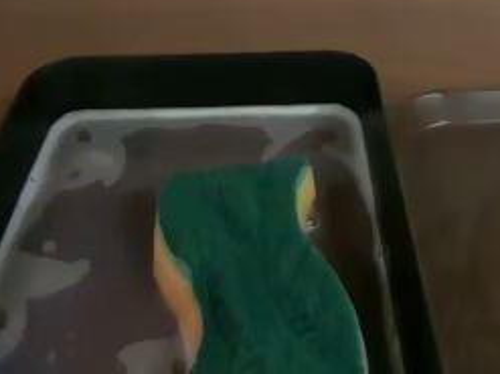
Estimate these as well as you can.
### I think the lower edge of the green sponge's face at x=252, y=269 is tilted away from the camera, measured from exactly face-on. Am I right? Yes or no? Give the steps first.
Normal (right, down, forward): [-0.07, -0.69, -0.72]
Result: no

